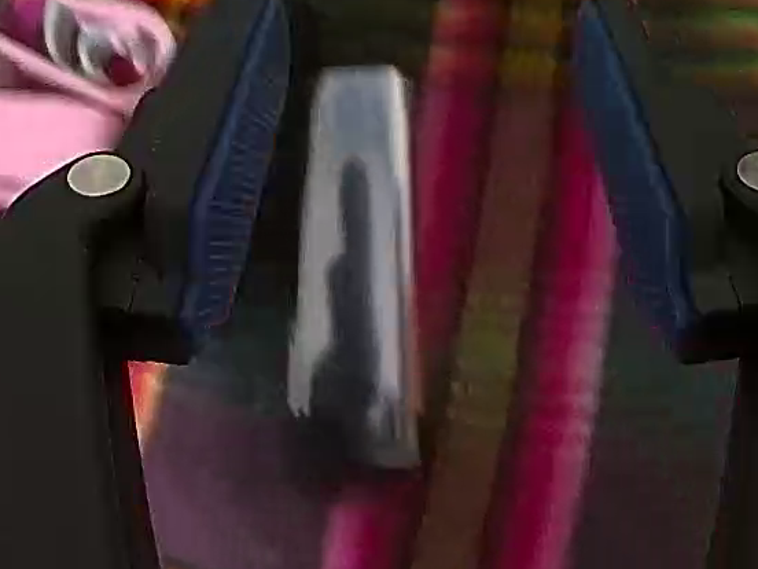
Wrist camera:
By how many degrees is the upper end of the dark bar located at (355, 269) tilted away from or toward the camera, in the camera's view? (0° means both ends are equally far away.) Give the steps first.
Ends: upper (364, 64); lower (349, 471)
Axis, lower to upper (right, down, forward): (0.03, -0.99, 0.11)
Result: 8° away

